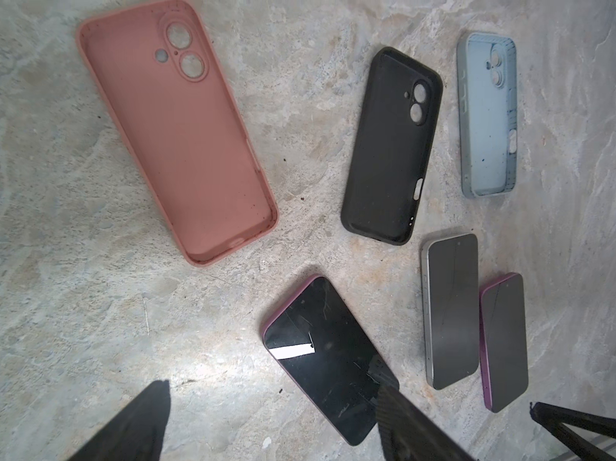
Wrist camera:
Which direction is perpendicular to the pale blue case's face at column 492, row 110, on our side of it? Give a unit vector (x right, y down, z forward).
(0.45, 0.05, -0.89)
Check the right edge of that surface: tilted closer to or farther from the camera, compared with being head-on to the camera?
farther
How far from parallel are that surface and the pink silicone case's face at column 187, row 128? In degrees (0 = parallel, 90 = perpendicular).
2 degrees
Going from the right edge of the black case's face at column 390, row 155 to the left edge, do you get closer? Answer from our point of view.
yep
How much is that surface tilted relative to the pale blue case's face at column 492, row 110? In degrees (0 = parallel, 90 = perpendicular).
2 degrees
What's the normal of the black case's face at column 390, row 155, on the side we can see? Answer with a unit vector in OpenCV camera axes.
(0.47, 0.02, -0.88)
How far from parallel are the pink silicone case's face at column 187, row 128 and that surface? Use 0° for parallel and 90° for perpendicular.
1 degree
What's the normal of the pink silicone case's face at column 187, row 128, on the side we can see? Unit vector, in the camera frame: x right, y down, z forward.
(0.46, 0.02, -0.89)
